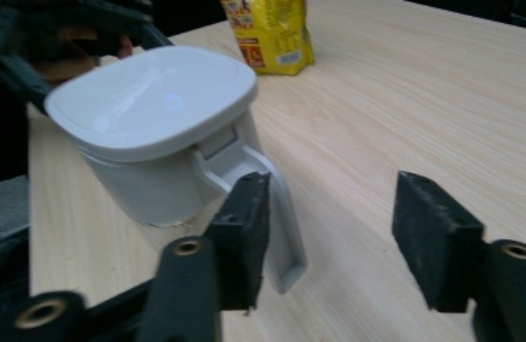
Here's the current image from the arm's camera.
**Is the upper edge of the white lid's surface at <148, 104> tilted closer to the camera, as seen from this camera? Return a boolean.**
false

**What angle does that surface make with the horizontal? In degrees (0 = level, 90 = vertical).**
2°

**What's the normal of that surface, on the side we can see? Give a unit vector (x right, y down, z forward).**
[-0.14, -0.71, -0.69]

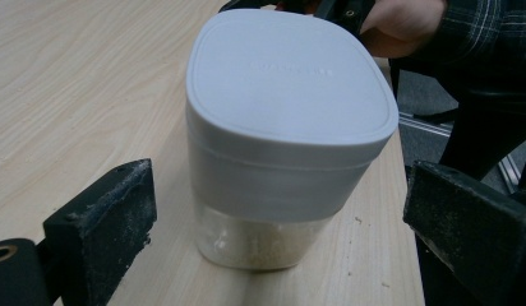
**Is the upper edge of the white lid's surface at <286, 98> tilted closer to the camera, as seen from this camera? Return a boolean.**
false

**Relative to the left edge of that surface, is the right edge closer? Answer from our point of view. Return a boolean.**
false

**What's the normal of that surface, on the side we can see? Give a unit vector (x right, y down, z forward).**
[0.14, -0.63, -0.76]

